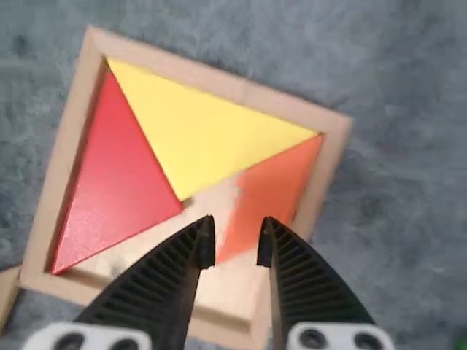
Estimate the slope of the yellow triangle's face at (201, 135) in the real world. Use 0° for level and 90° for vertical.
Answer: 2 degrees.
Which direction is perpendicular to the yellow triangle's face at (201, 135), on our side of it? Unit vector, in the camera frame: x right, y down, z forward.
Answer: x=0.02, y=0.08, z=-1.00
